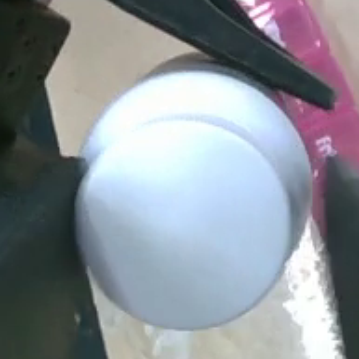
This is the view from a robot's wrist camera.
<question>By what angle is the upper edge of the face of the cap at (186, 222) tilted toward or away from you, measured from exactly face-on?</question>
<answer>16 degrees toward</answer>
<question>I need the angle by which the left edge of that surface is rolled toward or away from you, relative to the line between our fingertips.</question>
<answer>6 degrees away</answer>
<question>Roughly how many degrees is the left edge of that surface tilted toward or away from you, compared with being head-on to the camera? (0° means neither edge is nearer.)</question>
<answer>8 degrees away</answer>
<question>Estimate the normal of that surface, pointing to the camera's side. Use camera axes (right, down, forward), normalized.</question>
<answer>(-0.14, 0.22, -0.97)</answer>
